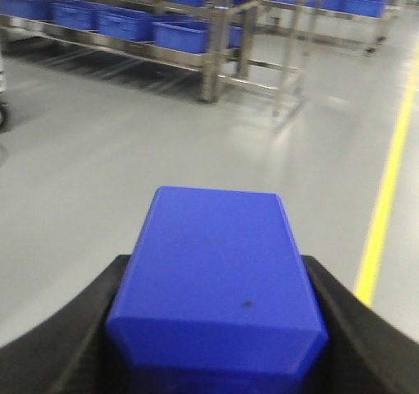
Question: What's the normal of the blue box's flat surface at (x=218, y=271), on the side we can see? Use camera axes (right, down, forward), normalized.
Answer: (0.07, -0.90, -0.43)

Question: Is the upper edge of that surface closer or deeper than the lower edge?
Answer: deeper

